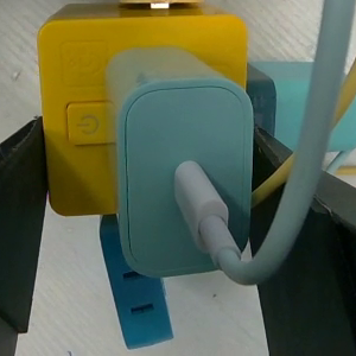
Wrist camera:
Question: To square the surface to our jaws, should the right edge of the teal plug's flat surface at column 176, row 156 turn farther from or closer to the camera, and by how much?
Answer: Turn it 8 degrees closer to the camera.

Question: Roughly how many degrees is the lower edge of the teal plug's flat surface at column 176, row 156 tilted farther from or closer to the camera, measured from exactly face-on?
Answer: 19 degrees farther.

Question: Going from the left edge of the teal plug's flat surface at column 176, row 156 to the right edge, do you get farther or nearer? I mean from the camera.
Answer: Farther.

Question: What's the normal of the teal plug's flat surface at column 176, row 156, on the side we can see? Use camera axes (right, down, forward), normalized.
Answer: [0.19, 0.37, -0.91]

